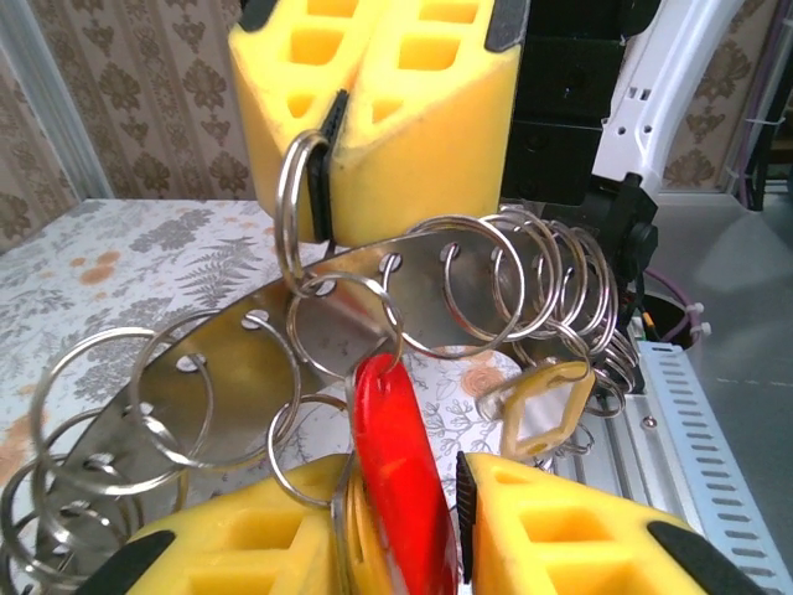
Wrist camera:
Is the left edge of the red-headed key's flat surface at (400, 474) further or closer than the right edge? Closer.
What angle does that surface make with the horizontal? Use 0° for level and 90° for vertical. 61°.
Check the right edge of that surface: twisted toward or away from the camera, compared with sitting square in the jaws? Away.
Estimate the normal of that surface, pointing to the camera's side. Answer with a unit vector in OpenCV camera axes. (0.79, -0.26, -0.55)
